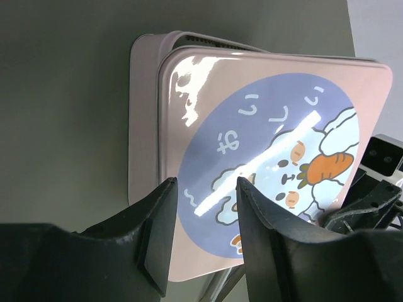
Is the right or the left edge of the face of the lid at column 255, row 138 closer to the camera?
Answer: left
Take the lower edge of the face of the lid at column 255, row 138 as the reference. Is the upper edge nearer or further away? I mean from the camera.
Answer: nearer
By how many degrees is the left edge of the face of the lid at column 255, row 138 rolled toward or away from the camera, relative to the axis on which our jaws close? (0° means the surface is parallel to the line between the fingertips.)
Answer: toward by 24 deg
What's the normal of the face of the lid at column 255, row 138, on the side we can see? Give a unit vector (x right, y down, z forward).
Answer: x=0.38, y=0.40, z=-0.83
